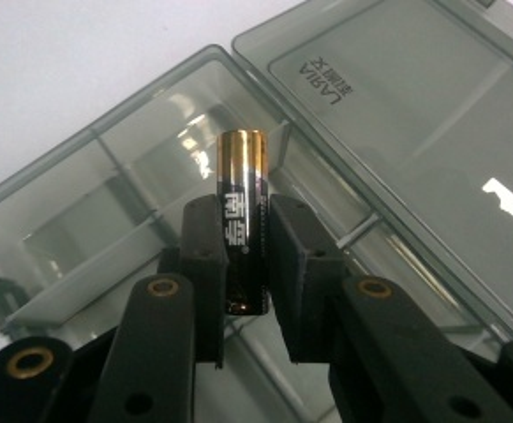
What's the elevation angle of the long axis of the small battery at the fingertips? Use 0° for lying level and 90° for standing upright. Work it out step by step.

Ends: upper <244, 130>; lower <247, 314>
Axis, lower to upper (right, down, forward): [-0.02, -0.99, 0.15]
Up: [0.02, -0.30, -0.95]
Result: 9°

